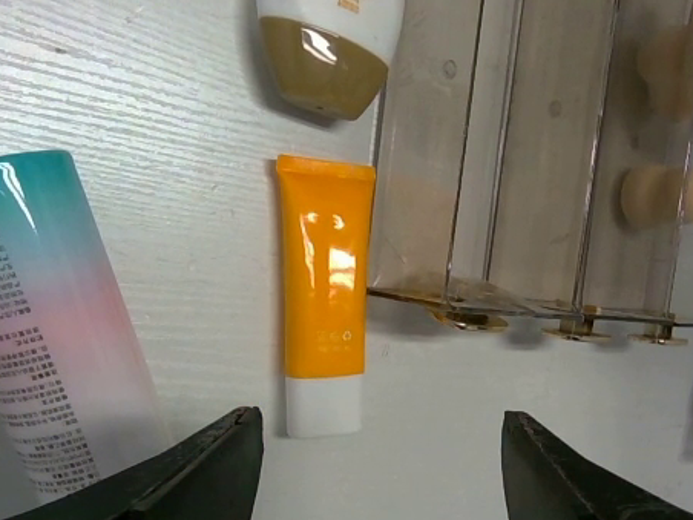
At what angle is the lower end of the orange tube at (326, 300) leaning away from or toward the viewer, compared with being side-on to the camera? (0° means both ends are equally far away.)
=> toward the viewer by 1°
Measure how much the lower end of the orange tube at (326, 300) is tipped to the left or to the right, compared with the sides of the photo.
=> to the left by 1°
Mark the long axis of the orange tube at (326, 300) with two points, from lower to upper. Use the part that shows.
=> (323, 436) and (329, 158)
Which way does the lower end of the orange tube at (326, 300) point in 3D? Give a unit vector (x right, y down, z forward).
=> x=-0.03, y=1.00, z=-0.09
